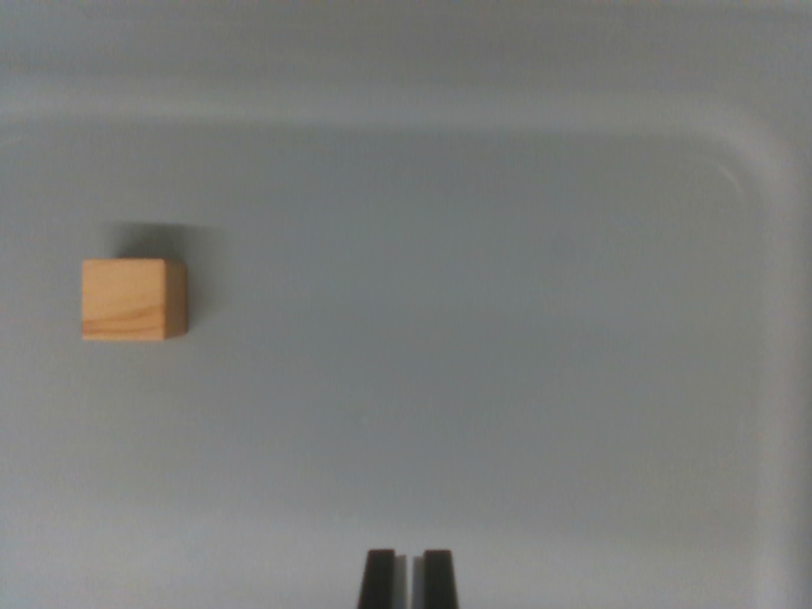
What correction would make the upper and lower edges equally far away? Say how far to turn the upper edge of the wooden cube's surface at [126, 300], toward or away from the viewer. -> 0 degrees.
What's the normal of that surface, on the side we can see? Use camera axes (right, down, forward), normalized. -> x=0.01, y=0.00, z=-1.00
